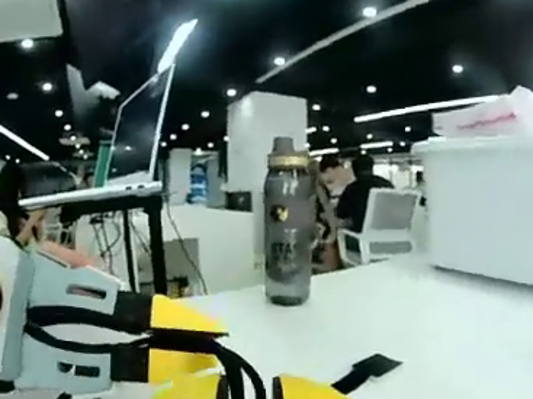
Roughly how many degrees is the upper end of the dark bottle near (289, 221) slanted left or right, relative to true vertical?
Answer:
right by 1 deg
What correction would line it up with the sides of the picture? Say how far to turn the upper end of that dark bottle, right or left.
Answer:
turn it left by 1 deg
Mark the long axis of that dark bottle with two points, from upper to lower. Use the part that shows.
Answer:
(289, 137) and (287, 305)
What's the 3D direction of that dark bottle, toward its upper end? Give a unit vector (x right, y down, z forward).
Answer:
[0.01, -1.00, 0.05]
